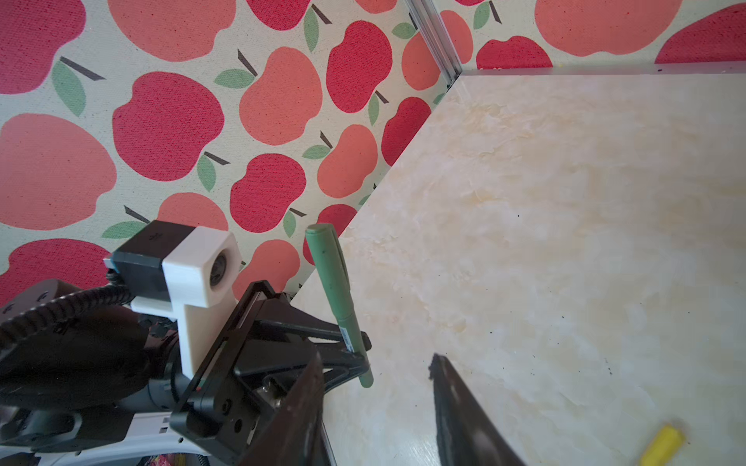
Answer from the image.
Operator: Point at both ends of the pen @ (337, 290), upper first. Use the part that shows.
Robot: (317, 223) and (360, 364)
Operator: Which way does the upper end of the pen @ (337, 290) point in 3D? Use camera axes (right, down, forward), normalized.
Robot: (-0.15, -0.81, -0.57)
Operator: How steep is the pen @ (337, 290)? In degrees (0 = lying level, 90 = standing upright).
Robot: 56 degrees.
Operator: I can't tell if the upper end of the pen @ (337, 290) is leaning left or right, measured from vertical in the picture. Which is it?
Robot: Left.
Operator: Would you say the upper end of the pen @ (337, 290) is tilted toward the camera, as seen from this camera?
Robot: Yes.
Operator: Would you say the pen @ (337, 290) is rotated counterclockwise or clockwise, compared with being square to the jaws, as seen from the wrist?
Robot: Counterclockwise.
